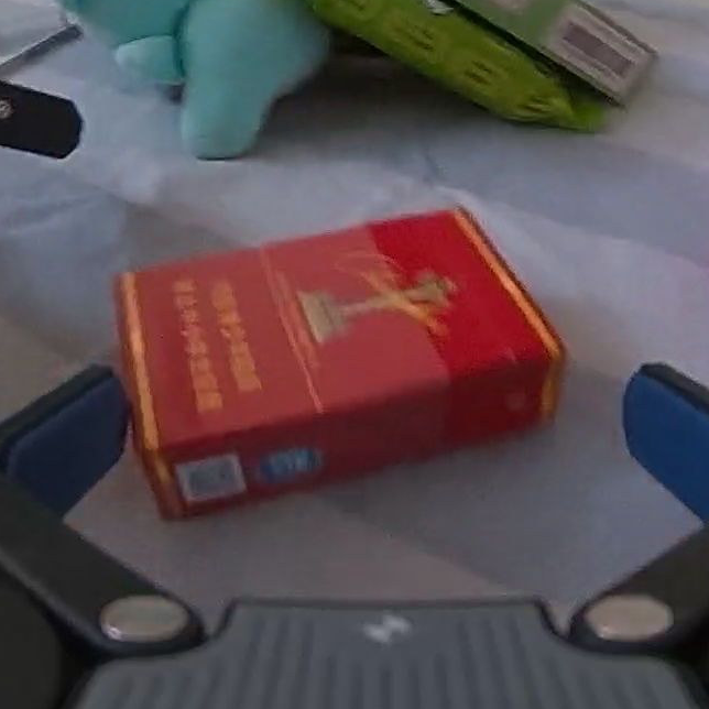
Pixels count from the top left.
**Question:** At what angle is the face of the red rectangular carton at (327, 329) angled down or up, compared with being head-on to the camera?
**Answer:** 48° up

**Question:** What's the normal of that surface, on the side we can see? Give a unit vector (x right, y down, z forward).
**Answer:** (-0.03, -0.72, -0.69)

